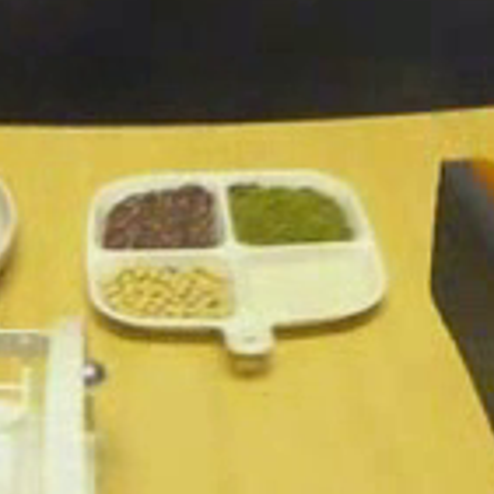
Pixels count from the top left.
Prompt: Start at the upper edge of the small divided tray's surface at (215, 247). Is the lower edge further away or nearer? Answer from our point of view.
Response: Nearer.

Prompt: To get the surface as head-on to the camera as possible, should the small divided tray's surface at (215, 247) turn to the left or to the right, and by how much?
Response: Turn it 2 degrees to the right.

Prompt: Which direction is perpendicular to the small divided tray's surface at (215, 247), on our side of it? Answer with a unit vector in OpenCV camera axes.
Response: x=-0.01, y=-0.76, z=-0.65

